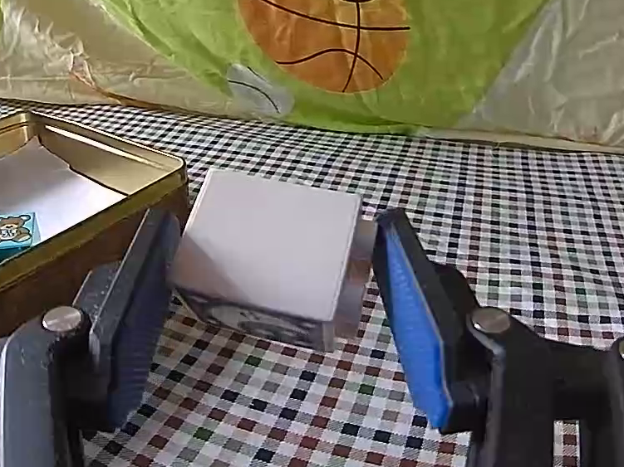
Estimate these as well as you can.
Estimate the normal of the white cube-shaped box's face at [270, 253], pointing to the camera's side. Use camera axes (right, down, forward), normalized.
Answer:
[-0.05, -0.45, -0.89]
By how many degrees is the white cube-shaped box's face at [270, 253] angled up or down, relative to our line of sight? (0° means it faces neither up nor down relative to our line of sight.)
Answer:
up by 25°
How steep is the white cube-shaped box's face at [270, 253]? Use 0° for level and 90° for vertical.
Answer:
31°
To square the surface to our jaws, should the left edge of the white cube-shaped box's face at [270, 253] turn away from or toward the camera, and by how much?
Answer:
turn it toward the camera by 7°
